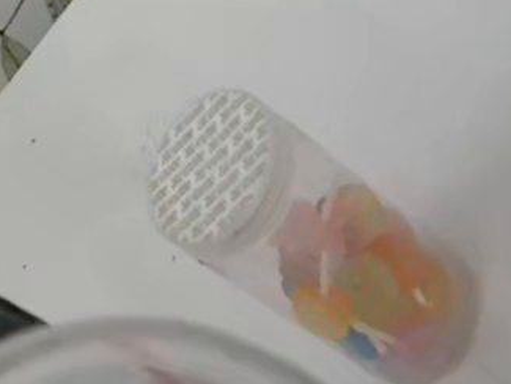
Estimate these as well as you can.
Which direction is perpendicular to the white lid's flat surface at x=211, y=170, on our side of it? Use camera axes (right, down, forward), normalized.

(-0.61, -0.43, -0.67)

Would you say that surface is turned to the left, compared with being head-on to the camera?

Yes

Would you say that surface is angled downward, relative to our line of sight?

No

